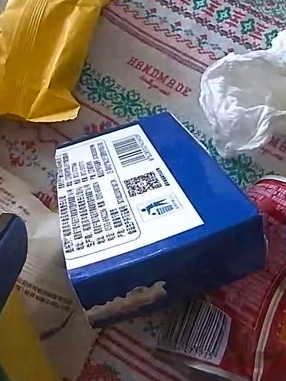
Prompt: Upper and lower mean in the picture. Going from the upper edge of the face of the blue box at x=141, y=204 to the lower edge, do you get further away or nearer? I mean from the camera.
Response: Nearer.

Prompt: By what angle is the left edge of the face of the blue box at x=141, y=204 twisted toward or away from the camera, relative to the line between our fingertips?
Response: 12° away.

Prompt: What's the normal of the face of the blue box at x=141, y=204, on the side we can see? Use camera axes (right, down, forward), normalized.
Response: (-0.23, -0.80, -0.56)

